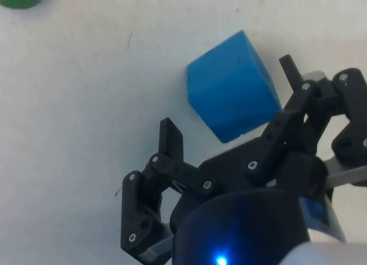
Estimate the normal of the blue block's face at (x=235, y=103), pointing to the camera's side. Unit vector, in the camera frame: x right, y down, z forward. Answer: x=-0.01, y=0.60, z=-0.80
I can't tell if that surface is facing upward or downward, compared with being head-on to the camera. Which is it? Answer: Down
